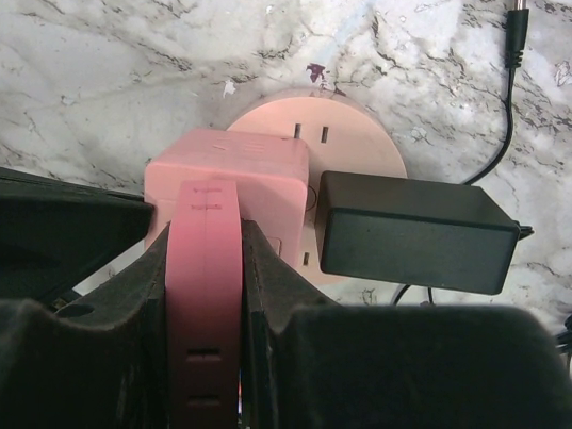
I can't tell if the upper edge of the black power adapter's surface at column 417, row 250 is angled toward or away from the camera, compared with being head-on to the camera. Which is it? toward the camera
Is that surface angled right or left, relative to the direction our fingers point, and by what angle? left by 11°
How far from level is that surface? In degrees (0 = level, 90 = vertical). 1°
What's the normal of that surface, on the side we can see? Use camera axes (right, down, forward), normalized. (-0.06, 0.42, -0.91)
